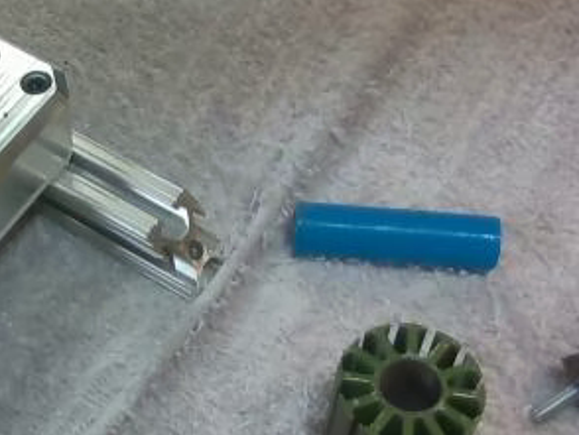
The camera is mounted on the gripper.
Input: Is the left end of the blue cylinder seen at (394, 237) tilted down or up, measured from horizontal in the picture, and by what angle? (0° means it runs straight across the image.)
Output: Up by 6 degrees
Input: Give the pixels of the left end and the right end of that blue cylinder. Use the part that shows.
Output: (294, 226) and (500, 247)
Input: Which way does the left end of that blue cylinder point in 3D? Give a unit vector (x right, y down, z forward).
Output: [-0.99, -0.11, -0.01]
